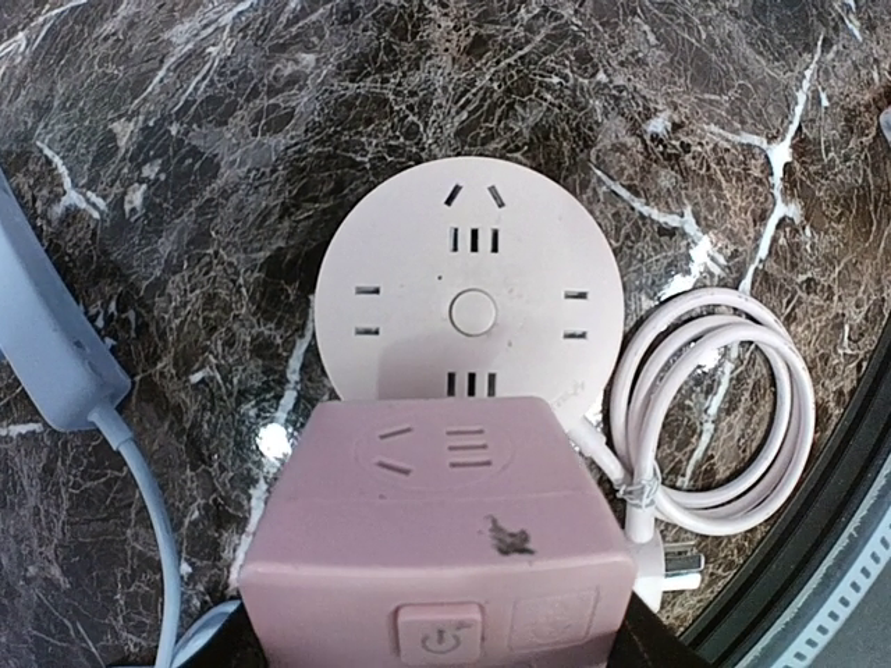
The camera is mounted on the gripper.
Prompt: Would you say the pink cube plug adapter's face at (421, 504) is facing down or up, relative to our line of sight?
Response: Up.

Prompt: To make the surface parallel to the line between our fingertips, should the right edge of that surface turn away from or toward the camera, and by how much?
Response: 0 degrees.

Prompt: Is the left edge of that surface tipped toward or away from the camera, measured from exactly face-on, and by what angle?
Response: 3 degrees away.

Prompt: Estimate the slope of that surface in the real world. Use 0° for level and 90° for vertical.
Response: 77 degrees.

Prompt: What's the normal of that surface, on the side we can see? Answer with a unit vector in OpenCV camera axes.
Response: (-0.01, -0.96, -0.29)

